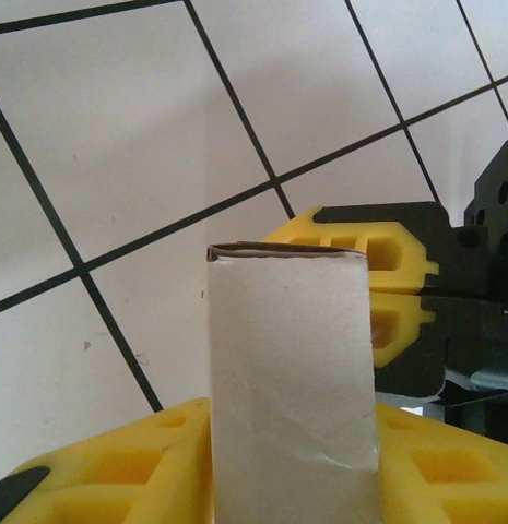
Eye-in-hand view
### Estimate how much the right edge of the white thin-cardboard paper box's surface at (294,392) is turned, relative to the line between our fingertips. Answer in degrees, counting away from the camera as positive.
5

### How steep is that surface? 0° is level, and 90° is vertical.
22°

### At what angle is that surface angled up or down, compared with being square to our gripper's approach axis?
up by 34°

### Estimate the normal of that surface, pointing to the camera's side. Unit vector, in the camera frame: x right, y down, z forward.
(0.01, -0.14, -0.99)

